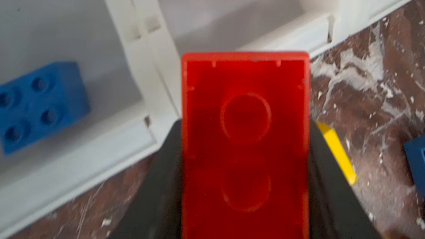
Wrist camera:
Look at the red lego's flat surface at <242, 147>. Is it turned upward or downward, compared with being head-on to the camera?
Down.

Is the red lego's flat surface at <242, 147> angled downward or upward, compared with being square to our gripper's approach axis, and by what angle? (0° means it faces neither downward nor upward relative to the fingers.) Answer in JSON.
{"direction": "up", "degrees": 29}

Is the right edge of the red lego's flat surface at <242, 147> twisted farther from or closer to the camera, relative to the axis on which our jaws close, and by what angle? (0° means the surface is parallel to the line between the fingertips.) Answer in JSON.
{"direction": "closer", "degrees": 3}

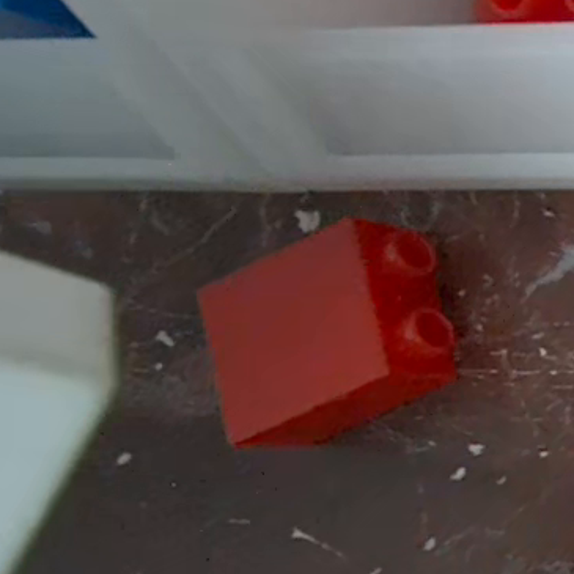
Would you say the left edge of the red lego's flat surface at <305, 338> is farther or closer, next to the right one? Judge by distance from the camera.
Farther.

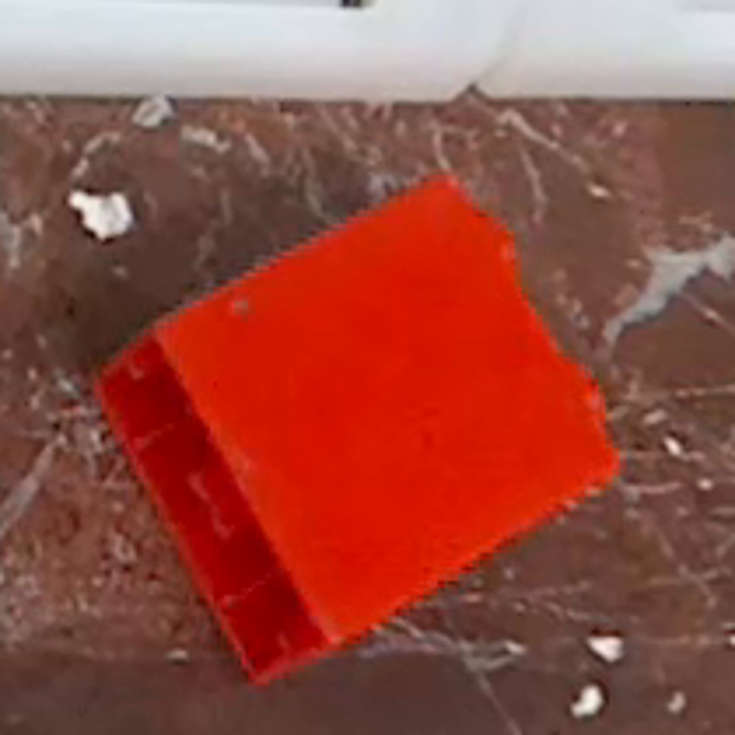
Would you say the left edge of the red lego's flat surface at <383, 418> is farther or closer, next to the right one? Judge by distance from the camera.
Closer.

